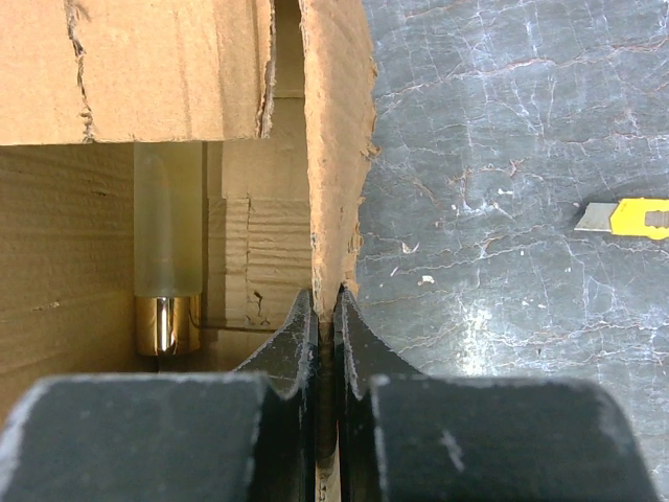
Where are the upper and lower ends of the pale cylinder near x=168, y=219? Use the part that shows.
x=167, y=139 and x=168, y=297
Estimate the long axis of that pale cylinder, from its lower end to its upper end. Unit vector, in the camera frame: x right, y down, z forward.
(0.03, -1.00, -0.09)
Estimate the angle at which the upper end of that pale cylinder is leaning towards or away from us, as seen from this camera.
1 degree towards us.
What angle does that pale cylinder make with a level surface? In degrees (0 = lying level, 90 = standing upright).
4 degrees.
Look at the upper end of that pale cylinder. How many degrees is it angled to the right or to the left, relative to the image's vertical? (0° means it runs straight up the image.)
0 degrees.
